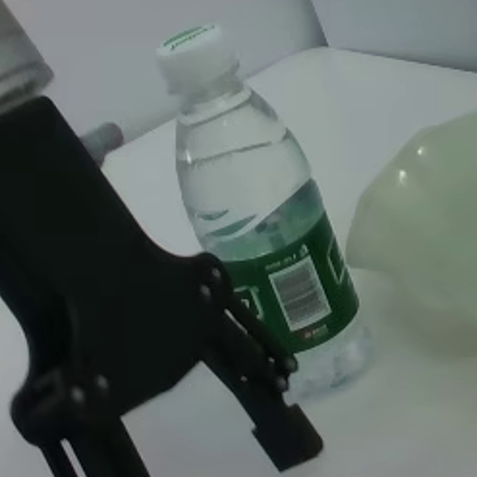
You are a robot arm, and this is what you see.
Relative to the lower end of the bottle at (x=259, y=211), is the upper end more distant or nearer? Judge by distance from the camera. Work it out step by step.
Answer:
Ends: upper (x=175, y=37); lower (x=343, y=383)
Axis, lower to upper (right, down, forward): x=-0.43, y=-0.87, z=-0.25
Result: Nearer
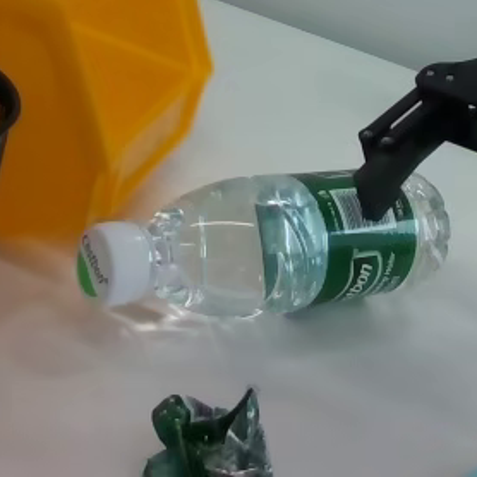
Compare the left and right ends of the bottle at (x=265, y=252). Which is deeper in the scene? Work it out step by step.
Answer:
Ends: right (x=452, y=239); left (x=77, y=265)
Axis, left to right (right, down, forward): x=0.88, y=-0.05, z=0.47
Result: The right end
